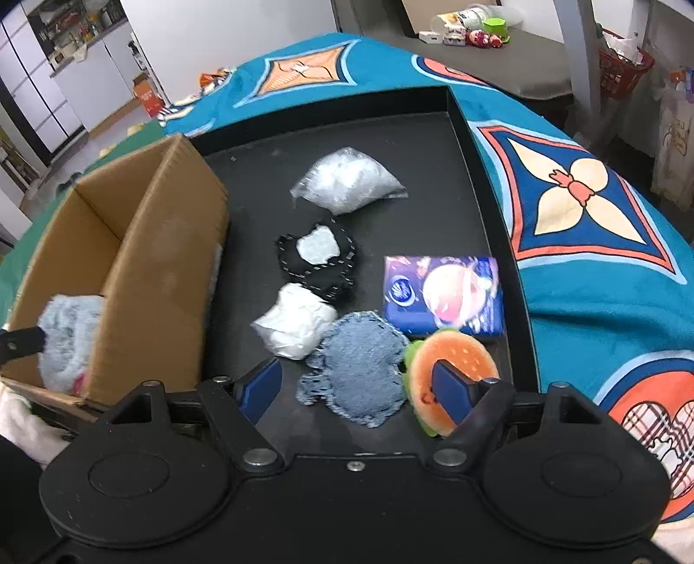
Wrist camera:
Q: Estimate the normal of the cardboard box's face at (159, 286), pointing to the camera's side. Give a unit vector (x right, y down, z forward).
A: (0.97, -0.15, -0.20)
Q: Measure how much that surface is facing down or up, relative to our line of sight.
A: up by 11°
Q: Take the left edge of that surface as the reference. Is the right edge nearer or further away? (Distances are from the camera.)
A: further away
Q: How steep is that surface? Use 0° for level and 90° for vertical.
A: 88°
